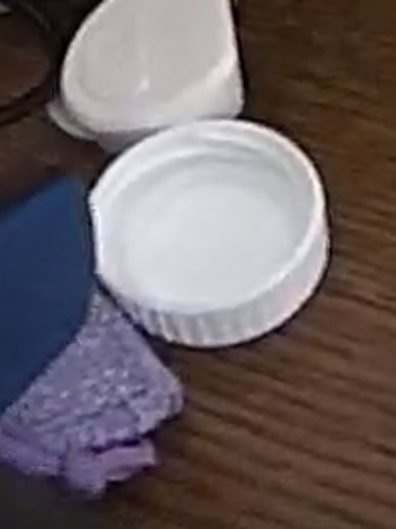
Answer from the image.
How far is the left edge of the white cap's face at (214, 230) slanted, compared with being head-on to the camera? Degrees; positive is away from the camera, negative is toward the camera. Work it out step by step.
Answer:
Normal (right, down, forward): x=-0.23, y=-0.53, z=-0.82
Result: 15
